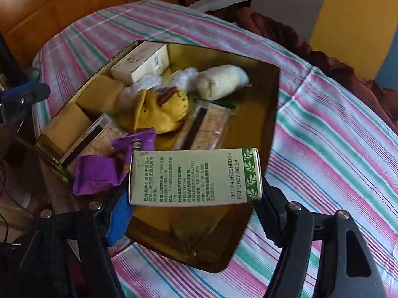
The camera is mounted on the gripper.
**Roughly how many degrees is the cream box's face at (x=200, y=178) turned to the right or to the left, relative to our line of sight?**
Right by 1°.

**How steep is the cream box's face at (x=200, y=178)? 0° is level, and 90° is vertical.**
9°.

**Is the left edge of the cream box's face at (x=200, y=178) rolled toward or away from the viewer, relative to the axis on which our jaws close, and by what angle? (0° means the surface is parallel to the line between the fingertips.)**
Away by 1°.

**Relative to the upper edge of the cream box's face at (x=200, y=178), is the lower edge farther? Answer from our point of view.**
No.

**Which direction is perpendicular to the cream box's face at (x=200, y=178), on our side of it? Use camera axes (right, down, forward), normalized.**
x=0.00, y=-0.32, z=-0.95

